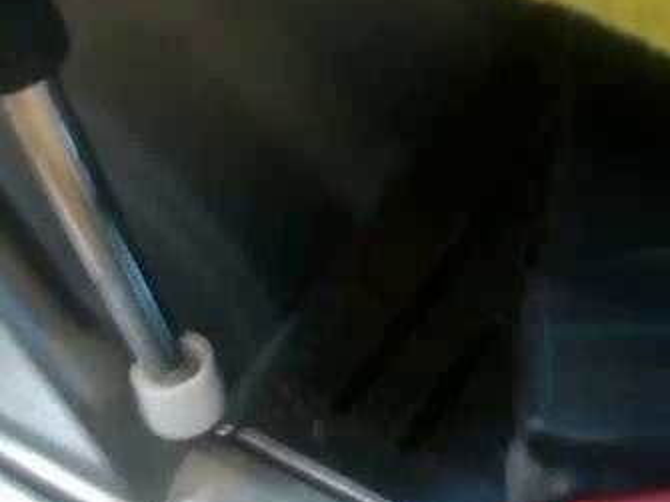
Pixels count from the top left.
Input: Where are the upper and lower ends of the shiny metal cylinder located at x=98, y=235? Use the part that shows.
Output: x=27, y=86 and x=165, y=375
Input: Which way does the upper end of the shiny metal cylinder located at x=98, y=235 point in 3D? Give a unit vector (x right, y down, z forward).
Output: x=-0.13, y=-0.61, z=-0.78
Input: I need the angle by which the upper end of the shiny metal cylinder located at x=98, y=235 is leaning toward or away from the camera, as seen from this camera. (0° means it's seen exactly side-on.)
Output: 49° toward
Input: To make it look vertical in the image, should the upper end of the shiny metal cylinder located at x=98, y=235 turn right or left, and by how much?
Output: turn it 25° right
